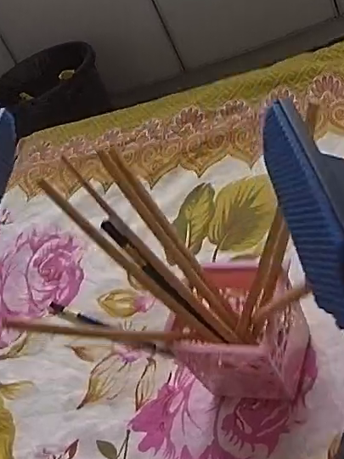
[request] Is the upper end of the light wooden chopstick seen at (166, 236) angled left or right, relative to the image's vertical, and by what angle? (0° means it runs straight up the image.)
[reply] 36° left
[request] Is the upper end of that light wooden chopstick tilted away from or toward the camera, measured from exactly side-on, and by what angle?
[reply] 2° toward
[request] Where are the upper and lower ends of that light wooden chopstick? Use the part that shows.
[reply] (104, 148) and (231, 320)
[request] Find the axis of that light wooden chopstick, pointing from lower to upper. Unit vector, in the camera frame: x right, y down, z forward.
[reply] x=-0.57, y=-0.82, z=-0.03
